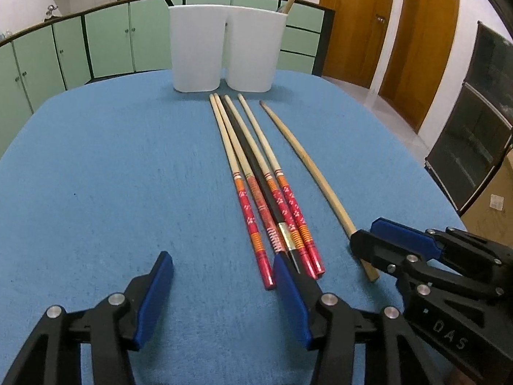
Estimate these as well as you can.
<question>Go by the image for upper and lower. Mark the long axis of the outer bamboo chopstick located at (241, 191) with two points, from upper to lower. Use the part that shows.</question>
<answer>(210, 94) and (270, 289)</answer>
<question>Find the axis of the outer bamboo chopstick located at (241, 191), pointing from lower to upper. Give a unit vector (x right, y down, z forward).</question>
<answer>[-0.27, -0.74, 0.62]</answer>
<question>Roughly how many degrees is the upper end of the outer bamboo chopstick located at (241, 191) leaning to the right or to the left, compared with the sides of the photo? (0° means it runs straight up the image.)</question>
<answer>17 degrees left</answer>
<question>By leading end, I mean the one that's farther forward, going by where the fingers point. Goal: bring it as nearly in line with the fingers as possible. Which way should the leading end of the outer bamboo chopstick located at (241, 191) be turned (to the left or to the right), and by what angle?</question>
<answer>turn it 12 degrees right</answer>
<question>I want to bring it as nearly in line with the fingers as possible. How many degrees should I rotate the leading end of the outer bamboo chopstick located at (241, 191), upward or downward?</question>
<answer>turn it 36 degrees down</answer>
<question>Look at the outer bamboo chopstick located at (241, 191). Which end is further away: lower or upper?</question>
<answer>upper</answer>
